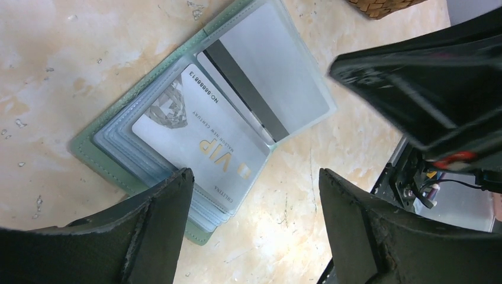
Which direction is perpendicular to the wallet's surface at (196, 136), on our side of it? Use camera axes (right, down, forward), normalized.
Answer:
(0.59, 0.04, -0.81)
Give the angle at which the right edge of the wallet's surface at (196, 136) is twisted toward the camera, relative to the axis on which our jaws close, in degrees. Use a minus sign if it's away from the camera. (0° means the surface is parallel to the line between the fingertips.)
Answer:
-37
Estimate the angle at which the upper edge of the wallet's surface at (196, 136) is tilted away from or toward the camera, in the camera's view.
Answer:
toward the camera by 1 degree
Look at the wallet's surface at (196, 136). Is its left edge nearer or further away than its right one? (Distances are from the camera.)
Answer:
nearer
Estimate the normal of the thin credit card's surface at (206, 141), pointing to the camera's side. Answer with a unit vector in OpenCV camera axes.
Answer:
(0.59, 0.04, -0.81)
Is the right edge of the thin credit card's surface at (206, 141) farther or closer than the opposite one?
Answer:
farther
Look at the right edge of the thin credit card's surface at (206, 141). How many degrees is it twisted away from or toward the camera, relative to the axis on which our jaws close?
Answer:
away from the camera by 37 degrees
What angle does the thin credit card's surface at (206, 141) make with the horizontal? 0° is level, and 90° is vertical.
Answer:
1 degree
